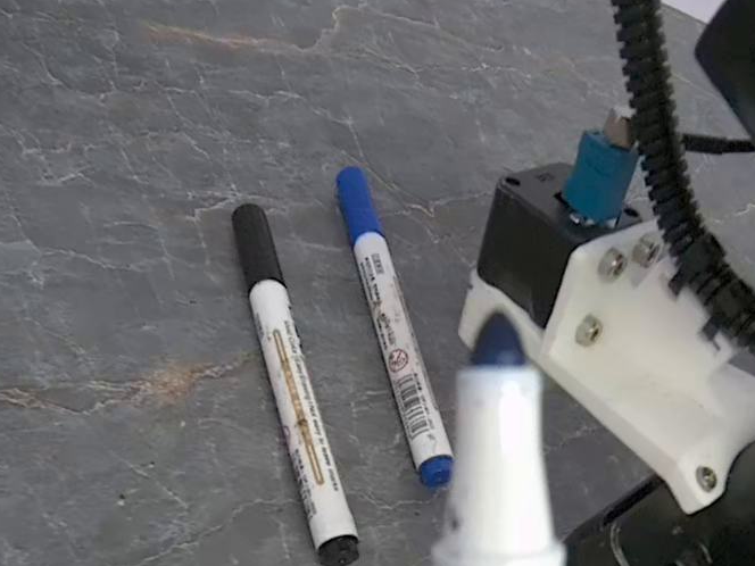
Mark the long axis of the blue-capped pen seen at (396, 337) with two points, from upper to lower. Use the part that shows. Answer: (345, 168) and (442, 488)
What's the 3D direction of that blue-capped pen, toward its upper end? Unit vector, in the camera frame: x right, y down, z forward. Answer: (-0.24, -0.73, 0.64)
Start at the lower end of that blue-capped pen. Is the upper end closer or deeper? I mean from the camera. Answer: deeper
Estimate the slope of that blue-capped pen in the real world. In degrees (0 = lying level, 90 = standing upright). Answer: 1 degree
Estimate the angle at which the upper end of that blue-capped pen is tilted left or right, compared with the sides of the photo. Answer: left by 17 degrees
